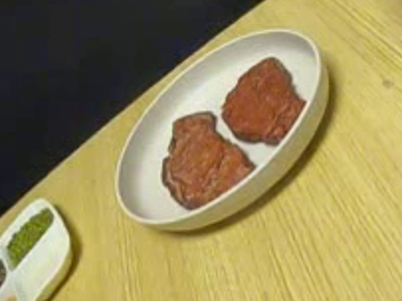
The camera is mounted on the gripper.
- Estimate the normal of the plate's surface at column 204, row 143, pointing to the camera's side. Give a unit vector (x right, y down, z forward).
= x=-0.65, y=-0.56, z=-0.52
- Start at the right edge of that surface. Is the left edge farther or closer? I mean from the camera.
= farther
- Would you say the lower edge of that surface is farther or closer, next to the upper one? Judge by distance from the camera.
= closer
